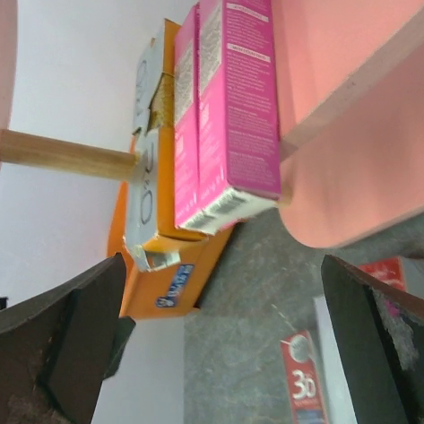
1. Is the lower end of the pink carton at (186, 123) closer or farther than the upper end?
Closer
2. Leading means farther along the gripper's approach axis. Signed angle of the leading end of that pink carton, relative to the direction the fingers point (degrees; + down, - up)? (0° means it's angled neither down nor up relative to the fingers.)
-22
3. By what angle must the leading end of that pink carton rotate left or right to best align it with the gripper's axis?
Turn it right by 2 deg
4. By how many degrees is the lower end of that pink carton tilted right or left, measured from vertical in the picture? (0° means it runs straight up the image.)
0 deg
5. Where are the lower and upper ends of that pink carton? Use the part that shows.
(186, 227) and (185, 4)
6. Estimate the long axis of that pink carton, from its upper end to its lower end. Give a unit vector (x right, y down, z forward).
[0.03, 0.94, -0.33]
